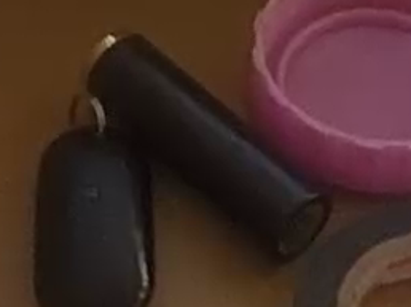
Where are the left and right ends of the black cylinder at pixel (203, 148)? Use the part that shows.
(92, 52) and (314, 242)
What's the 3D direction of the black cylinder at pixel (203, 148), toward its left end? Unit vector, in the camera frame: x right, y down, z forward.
[-0.71, -0.61, 0.35]
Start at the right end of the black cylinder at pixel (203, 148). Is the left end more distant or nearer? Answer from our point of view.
More distant.
